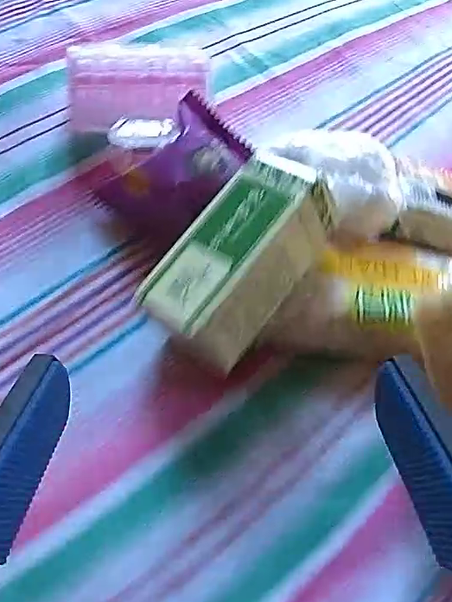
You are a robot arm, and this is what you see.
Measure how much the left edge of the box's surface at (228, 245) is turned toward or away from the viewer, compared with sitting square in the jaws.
21° away
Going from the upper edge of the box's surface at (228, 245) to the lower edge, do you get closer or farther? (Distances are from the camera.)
closer
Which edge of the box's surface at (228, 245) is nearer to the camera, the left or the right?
right
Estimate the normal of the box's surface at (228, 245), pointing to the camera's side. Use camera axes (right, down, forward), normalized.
x=-0.33, y=-0.44, z=-0.83
